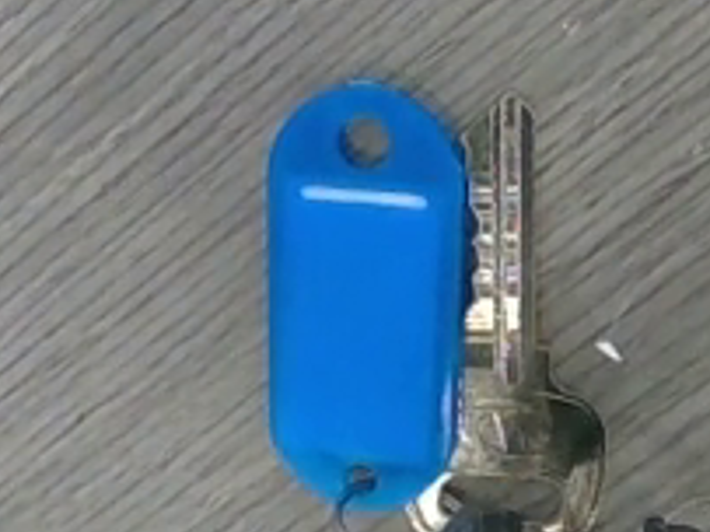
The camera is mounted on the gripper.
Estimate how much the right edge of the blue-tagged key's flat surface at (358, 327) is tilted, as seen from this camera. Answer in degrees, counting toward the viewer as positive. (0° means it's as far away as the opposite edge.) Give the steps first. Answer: Normal (right, down, forward): [-0.25, 0.23, -0.94]
Result: 15
